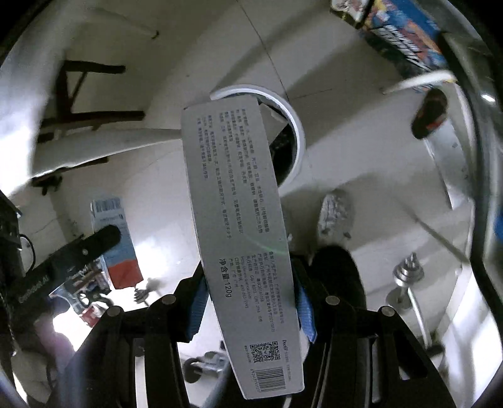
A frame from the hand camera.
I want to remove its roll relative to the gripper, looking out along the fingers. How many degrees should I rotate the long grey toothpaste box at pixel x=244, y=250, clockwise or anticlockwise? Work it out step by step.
Ends: upper x=219, y=99; lower x=274, y=397
Axis, lower to upper (right, down, forward): [-0.17, -0.98, 0.05]
Fingers: [-0.01, -0.21, 0.98]
Result: Turn it clockwise by 10 degrees
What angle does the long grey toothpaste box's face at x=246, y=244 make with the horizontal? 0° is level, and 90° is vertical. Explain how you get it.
Normal (right, down, forward): [0.03, -0.06, -1.00]
Up: [-0.28, 0.30, -0.91]
Result: 28 degrees
